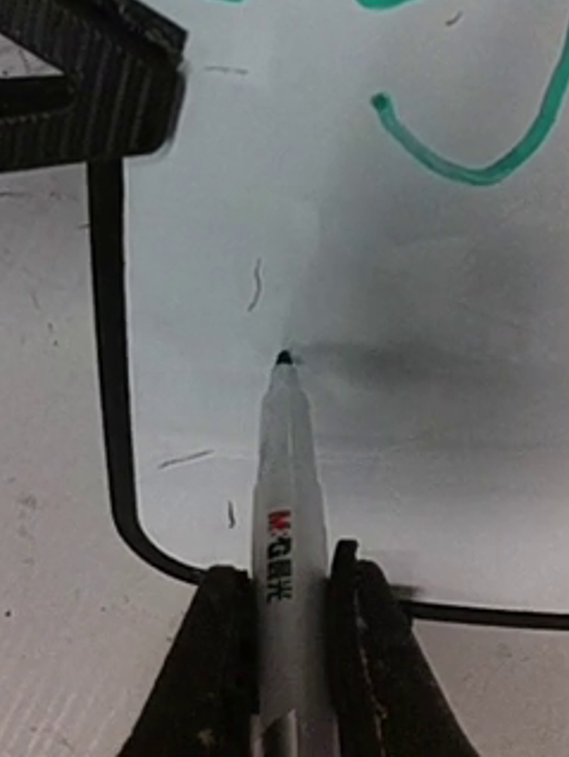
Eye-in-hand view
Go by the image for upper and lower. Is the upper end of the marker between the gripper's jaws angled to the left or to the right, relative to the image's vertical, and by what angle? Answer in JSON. {"direction": "left", "degrees": 2}
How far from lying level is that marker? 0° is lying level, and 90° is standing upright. 39°.
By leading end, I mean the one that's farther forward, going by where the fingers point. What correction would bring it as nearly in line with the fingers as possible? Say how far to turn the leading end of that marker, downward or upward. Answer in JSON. {"turn": "up", "degrees": 9}
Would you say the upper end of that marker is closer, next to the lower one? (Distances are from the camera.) No.
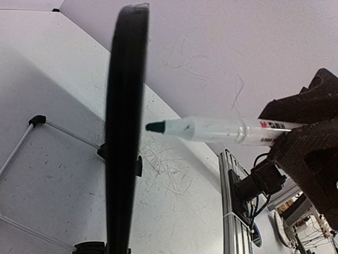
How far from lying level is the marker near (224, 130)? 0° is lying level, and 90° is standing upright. 31°.
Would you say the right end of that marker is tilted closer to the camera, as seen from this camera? No.
